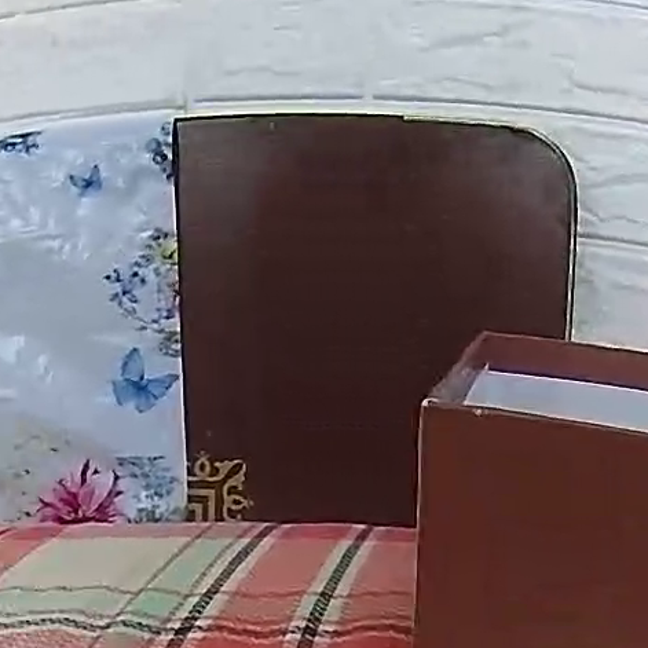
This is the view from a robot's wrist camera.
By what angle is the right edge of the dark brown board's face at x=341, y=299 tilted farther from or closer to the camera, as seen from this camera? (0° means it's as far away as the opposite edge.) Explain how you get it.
Normal (right, down, forward): [-0.13, -0.03, -0.99]
Result: closer by 7°
